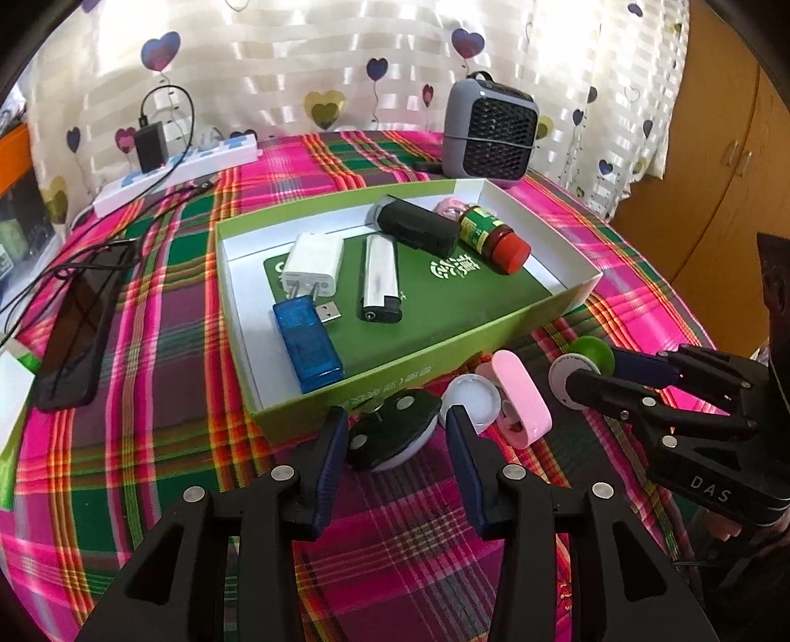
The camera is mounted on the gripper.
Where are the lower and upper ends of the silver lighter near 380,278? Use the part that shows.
381,322 and 379,234
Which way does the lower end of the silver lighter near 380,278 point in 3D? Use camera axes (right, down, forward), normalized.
(0.05, 0.75, -0.66)
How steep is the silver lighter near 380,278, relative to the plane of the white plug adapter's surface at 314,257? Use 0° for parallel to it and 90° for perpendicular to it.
3 deg
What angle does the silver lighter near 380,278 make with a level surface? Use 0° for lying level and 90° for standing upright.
1 deg
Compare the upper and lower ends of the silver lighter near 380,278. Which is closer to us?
Lower
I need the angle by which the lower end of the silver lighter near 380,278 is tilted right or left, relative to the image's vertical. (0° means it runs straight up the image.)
1 deg right
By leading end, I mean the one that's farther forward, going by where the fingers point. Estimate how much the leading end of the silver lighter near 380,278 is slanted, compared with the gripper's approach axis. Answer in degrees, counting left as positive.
3
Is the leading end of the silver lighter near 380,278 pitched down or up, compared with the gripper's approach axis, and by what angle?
36 deg up
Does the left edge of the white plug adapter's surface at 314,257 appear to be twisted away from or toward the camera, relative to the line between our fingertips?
Toward
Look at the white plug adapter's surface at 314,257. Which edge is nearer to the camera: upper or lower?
Lower
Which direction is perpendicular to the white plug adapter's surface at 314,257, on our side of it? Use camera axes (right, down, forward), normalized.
(0.16, -0.61, -0.77)
